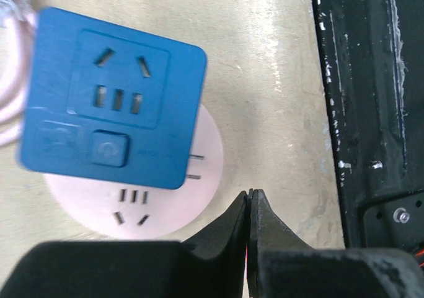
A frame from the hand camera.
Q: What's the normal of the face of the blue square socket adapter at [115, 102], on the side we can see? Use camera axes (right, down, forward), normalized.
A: [0.05, 0.13, -0.99]
